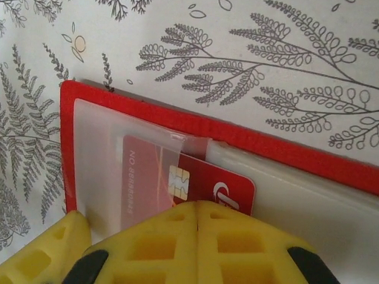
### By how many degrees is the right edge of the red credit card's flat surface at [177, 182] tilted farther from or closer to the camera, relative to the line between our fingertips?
32 deg closer

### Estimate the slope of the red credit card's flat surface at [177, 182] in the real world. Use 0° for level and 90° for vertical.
2 deg

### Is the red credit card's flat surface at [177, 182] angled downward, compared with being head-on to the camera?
yes

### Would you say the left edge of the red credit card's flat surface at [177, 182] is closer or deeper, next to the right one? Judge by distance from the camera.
deeper

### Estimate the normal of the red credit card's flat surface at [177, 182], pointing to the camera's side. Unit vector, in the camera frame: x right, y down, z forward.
(-0.53, 0.28, -0.80)

